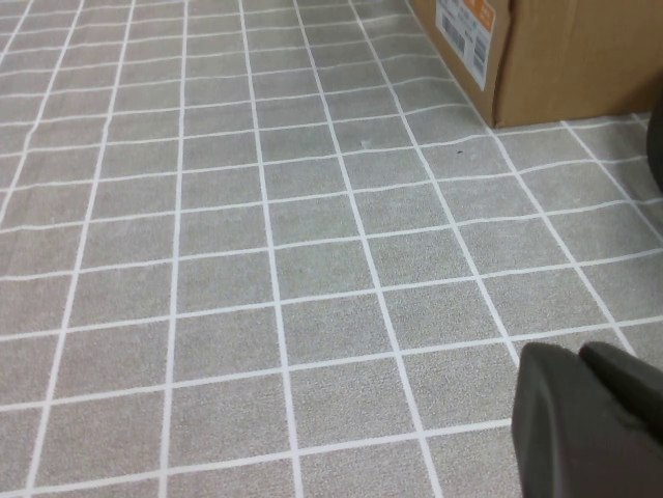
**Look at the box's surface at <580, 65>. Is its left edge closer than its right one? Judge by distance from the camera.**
Yes.

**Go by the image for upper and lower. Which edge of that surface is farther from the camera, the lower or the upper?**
Lower.

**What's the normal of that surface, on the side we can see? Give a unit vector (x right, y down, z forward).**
[0.15, 0.70, -0.70]

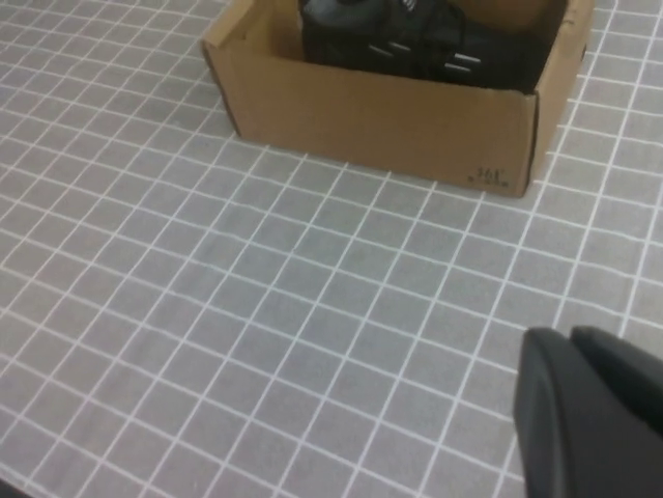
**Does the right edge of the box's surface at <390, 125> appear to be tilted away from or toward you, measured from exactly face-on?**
Toward.

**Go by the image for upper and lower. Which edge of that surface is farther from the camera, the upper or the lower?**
Lower.

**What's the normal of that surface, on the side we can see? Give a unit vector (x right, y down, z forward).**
[-0.40, 0.81, -0.43]

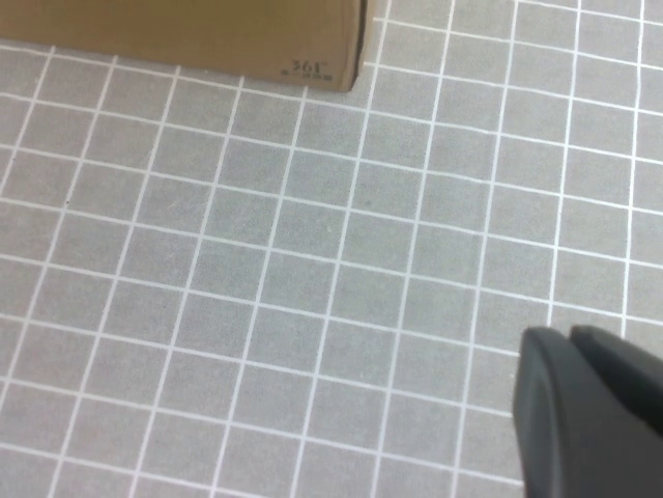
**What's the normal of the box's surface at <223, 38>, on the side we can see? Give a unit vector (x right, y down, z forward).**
[-0.15, 0.96, -0.24]

